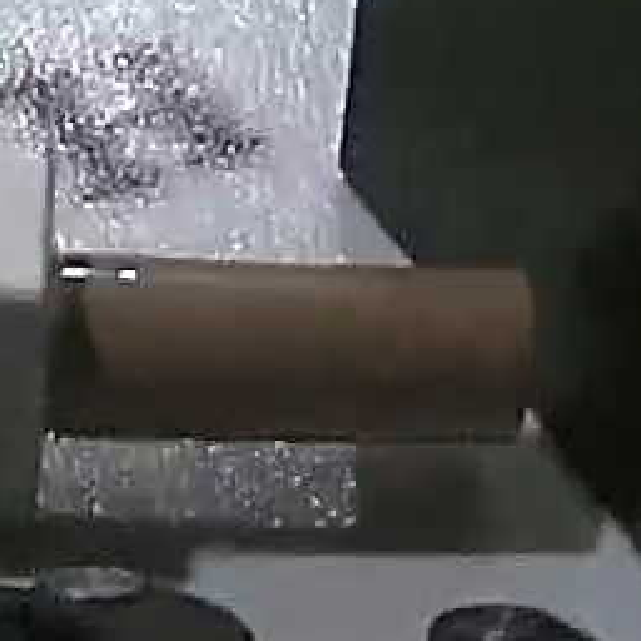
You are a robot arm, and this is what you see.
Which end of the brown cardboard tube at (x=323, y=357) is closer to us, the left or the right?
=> the left end
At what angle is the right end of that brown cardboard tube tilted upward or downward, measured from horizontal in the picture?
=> downward by 1 degree
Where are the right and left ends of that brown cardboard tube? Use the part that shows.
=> (x=586, y=359) and (x=57, y=352)
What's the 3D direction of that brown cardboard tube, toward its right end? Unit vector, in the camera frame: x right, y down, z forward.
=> (0.99, 0.02, 0.16)
